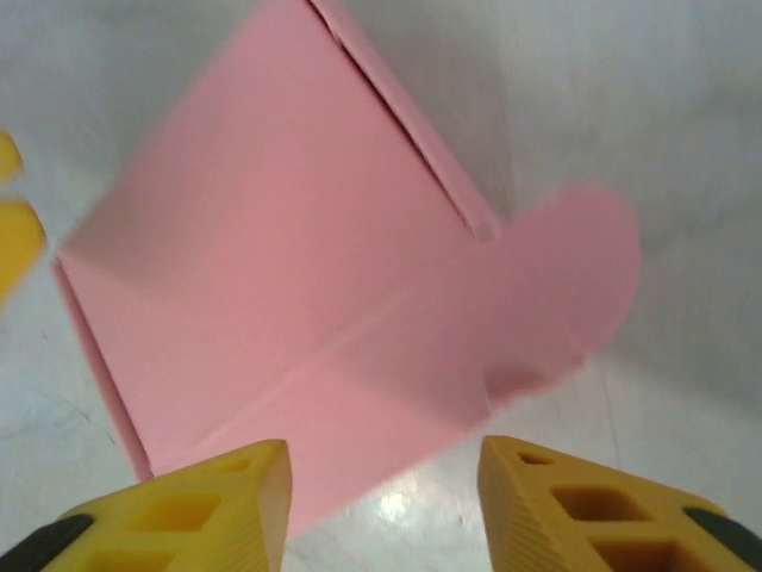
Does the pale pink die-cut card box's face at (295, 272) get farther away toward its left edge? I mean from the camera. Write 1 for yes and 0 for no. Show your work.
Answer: Normal (right, down, forward): x=-0.40, y=0.00, z=-0.92
Result: 1
